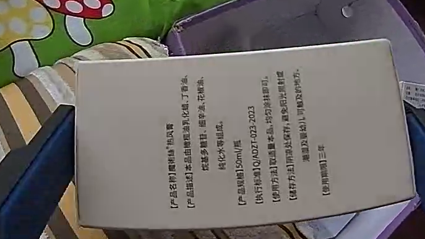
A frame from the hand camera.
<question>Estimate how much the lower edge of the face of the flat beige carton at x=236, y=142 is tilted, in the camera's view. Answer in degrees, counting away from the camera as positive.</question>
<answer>-3</answer>
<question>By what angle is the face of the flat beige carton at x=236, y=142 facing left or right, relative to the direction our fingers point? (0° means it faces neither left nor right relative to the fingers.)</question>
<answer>0°</answer>
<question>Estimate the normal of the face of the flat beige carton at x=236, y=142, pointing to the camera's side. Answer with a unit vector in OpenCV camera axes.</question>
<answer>[-0.05, -0.12, -0.99]</answer>
